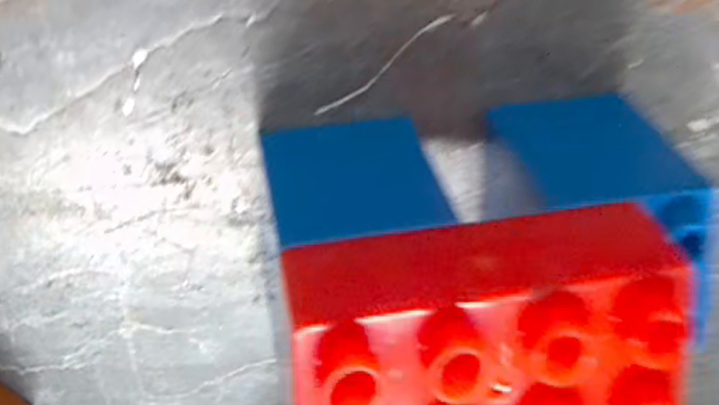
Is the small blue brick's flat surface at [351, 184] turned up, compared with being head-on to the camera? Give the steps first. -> Normal (right, down, forward): [-0.05, -0.85, -0.53]
Result: Yes
